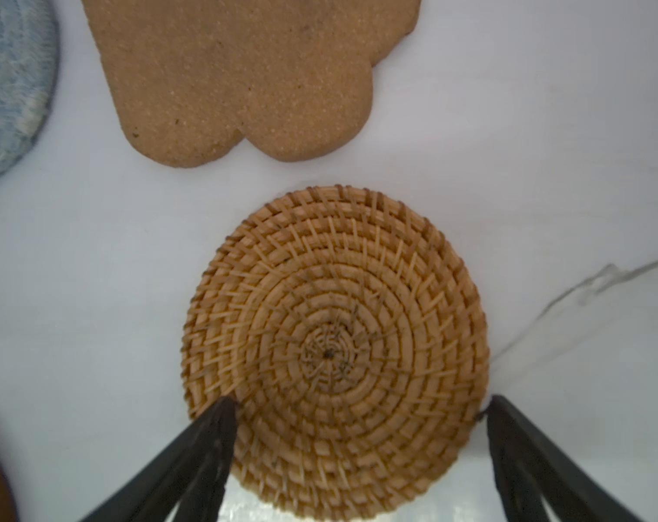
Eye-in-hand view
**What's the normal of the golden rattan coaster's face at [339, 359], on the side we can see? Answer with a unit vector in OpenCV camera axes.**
[-0.15, 0.01, -0.99]

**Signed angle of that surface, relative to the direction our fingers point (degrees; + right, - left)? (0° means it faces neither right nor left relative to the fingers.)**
-3

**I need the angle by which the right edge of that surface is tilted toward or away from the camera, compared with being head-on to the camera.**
Toward by 7°

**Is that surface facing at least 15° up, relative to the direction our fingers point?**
Yes

